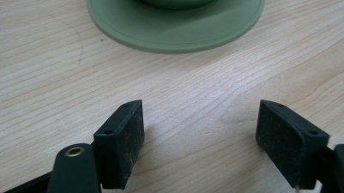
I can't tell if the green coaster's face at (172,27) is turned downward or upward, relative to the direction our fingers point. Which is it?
upward
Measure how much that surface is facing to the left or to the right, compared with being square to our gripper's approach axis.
0 degrees
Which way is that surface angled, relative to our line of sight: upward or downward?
upward
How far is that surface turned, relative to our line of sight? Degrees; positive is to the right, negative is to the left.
-4
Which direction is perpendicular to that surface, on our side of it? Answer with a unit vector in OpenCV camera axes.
x=-0.05, y=-0.49, z=-0.87
